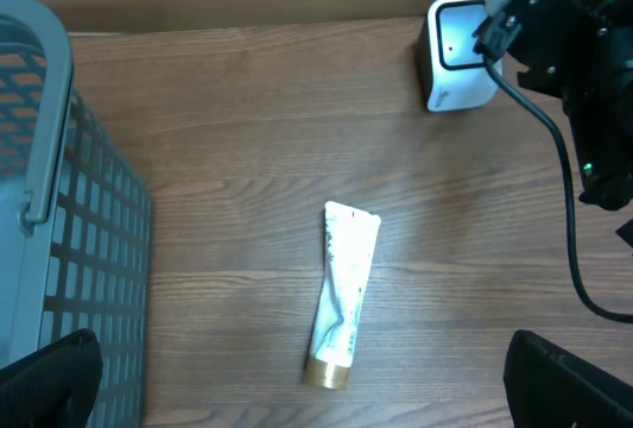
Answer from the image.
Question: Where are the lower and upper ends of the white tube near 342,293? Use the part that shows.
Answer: 325,387 and 356,205

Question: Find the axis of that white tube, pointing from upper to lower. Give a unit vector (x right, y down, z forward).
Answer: (-0.19, 0.92, -0.34)

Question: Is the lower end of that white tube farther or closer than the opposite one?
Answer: Closer.

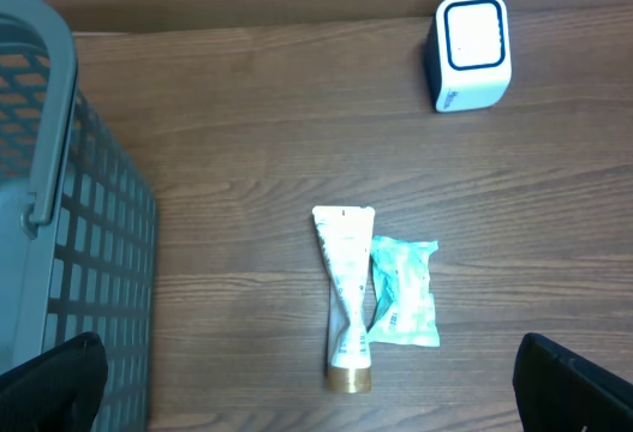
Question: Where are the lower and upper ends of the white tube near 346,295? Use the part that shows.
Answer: 350,391 and 343,206

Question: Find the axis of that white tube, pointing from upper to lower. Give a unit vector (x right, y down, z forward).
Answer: (0.01, 0.94, -0.34)

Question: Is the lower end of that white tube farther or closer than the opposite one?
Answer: Closer.

